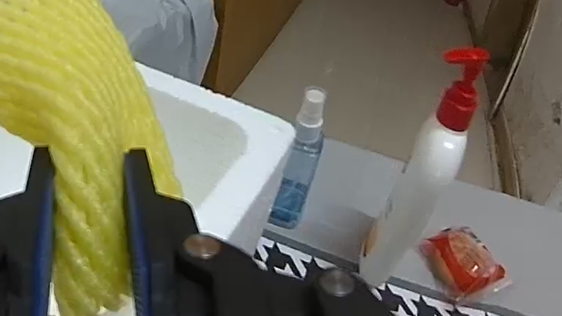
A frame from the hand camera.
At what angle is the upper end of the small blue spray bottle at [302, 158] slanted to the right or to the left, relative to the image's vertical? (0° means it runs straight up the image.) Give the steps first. Ends: upper [318, 88]; lower [282, 227]
Result: To the right by 14 deg
